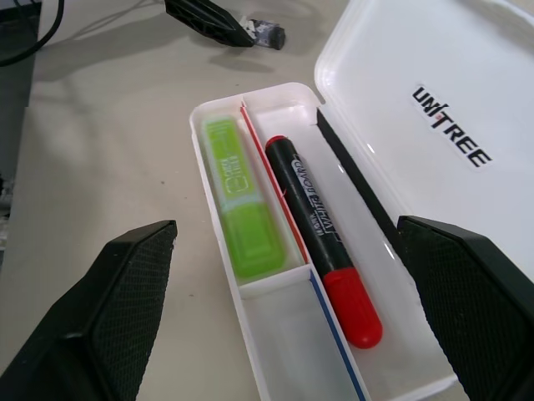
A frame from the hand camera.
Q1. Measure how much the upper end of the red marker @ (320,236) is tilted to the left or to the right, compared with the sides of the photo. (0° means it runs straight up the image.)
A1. left by 25°

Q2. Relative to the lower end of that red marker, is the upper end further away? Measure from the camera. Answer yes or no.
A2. yes

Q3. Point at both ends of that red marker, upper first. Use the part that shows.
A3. (273,137) and (372,347)

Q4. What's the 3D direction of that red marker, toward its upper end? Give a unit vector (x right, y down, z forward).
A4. x=-0.31, y=-0.78, z=0.54

